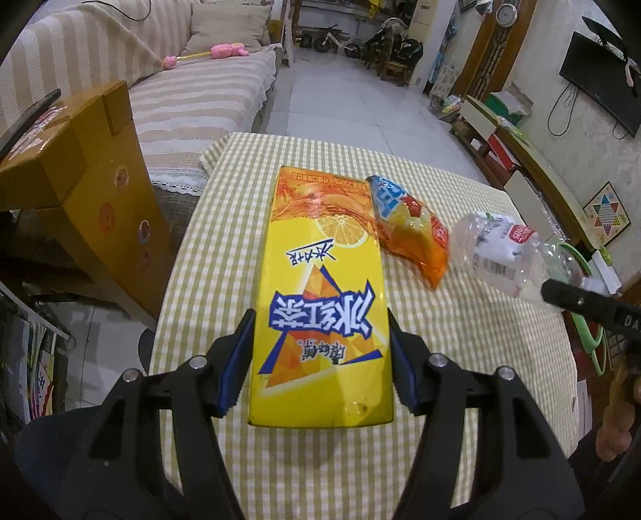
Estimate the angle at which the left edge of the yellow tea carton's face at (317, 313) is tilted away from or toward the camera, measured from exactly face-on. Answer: 12 degrees toward the camera.
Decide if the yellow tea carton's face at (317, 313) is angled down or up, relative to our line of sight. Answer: Up.
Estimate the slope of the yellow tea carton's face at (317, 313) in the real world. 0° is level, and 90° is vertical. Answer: 3 degrees.
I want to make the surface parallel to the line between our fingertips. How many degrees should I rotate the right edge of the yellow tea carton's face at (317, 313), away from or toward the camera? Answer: Turn it 11 degrees toward the camera.
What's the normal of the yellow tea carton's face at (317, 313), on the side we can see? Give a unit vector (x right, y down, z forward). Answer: (0.21, -0.50, -0.84)
